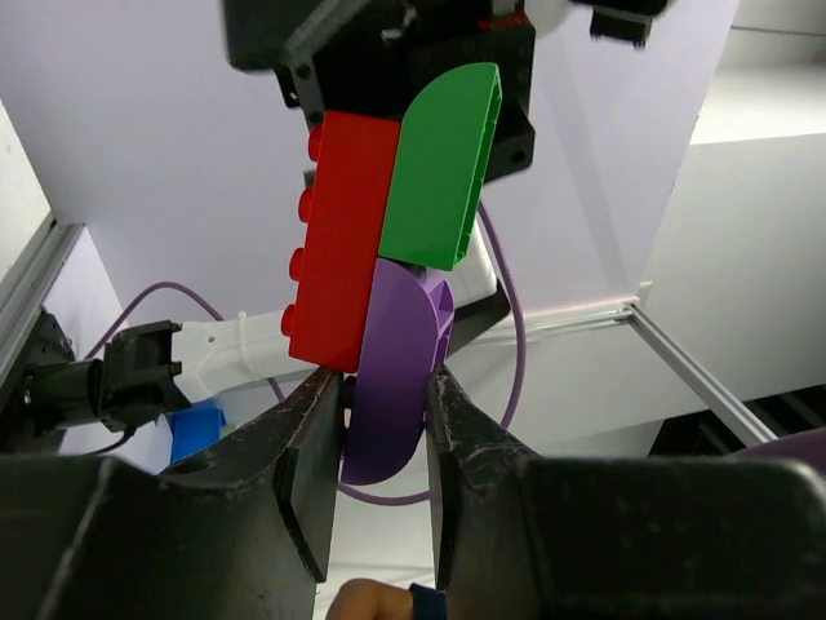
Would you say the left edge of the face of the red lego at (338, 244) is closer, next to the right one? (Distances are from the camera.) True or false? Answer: False
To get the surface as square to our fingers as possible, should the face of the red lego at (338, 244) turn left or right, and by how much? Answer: Turn it 8° right
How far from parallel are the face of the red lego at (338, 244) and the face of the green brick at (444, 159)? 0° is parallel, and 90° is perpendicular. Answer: 3°
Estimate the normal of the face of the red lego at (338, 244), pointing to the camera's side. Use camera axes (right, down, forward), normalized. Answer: [-0.11, 0.22, -0.97]
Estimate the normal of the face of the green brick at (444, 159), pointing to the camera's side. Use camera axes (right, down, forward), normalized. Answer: [-0.15, 0.24, -0.96]
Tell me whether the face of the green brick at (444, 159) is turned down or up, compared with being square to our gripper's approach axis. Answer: Up
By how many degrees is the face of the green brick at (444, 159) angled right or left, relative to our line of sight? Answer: 5° left
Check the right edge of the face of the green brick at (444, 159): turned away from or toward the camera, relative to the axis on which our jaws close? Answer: Toward
